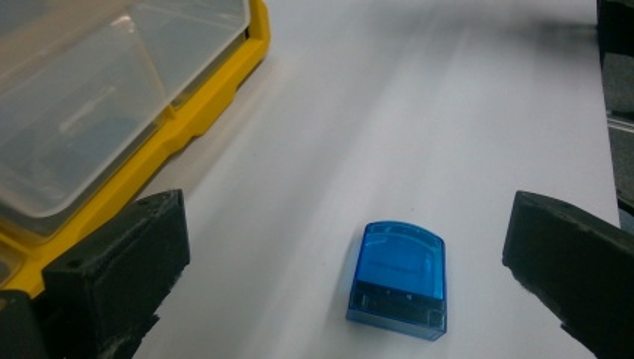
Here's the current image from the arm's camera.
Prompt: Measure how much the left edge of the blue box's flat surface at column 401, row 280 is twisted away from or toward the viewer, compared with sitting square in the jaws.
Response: 1° toward the viewer

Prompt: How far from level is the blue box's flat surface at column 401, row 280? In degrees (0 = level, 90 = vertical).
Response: 4°

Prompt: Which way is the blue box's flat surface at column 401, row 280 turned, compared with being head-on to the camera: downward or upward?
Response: upward

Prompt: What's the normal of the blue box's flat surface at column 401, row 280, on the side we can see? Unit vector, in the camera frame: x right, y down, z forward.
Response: x=0.02, y=-0.63, z=-0.77

